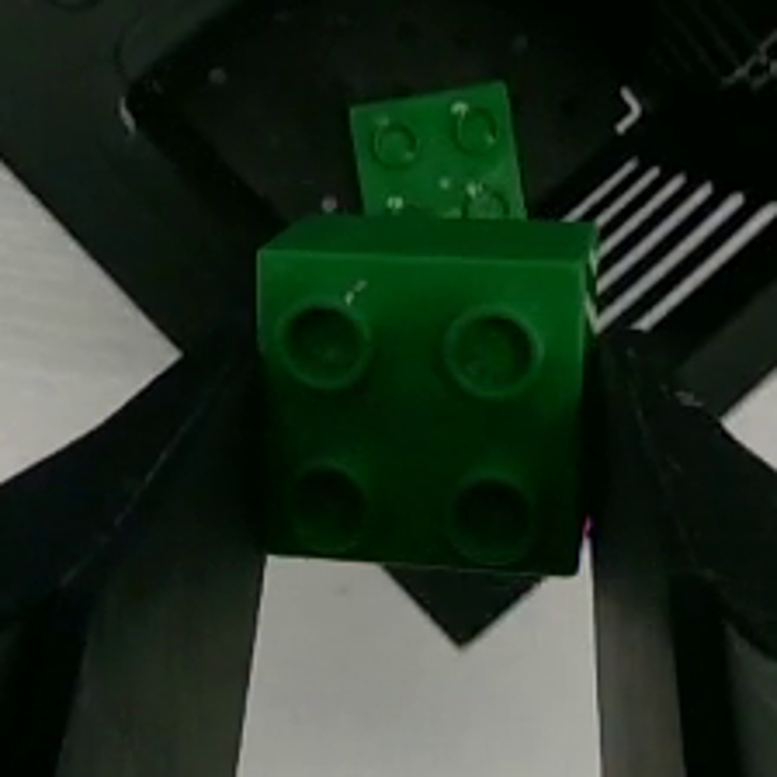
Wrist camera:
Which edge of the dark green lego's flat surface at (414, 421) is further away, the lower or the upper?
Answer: the lower edge
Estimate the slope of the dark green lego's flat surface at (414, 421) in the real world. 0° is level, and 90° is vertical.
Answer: 20°
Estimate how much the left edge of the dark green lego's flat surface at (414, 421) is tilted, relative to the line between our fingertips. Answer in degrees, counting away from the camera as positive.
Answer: 7
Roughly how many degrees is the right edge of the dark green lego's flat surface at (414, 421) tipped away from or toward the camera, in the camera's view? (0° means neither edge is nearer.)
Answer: toward the camera by 10°
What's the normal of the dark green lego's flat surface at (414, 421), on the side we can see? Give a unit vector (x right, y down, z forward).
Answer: x=-0.19, y=0.32, z=-0.93
